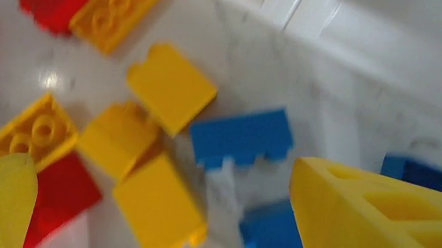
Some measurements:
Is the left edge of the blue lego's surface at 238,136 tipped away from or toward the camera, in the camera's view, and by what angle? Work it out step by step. Normal (right, down, forward): (0.01, -0.04, -1.00)
Result: toward the camera by 3 deg
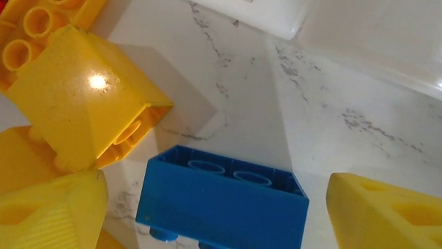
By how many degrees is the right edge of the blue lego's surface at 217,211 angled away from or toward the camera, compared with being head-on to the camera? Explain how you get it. Normal (right, down, forward): (-0.10, 0.05, -0.99)
Result: toward the camera by 7 deg
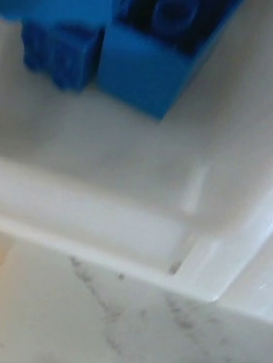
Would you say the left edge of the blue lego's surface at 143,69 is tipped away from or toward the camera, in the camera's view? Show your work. Normal (right, down, forward): (-0.44, 0.83, -0.35)
Result: away from the camera
